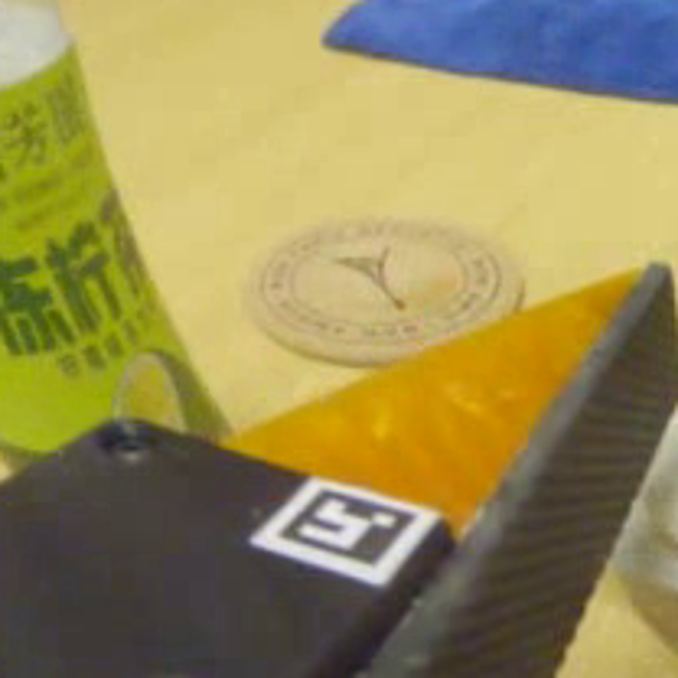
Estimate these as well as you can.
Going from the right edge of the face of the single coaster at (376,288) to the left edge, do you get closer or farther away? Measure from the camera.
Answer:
Farther away.
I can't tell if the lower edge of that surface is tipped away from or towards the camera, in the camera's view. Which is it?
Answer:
Towards.
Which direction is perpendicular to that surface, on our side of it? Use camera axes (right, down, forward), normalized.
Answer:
x=-0.20, y=-0.81, z=-0.54
